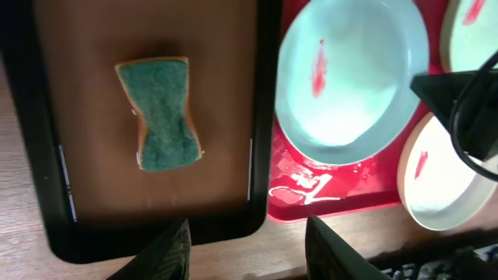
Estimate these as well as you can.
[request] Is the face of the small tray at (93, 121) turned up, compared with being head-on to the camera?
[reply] no
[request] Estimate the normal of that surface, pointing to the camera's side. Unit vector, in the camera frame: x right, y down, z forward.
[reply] [0.29, 0.31, -0.90]
